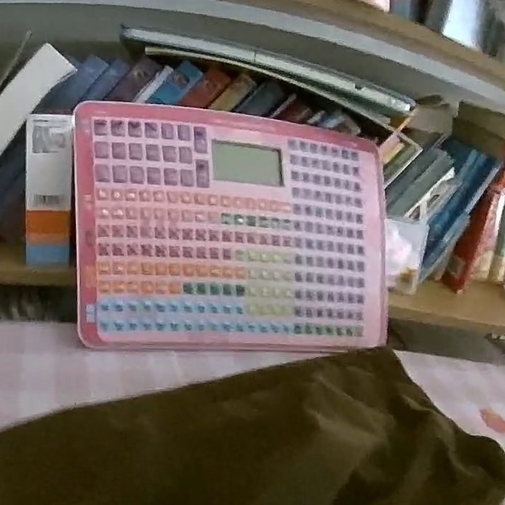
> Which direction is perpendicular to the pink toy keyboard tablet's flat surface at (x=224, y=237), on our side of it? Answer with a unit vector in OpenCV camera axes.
x=0.42, y=-0.08, z=-0.91
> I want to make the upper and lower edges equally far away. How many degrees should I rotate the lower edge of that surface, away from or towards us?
turn it away from us by 6°
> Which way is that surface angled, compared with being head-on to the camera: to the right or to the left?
right
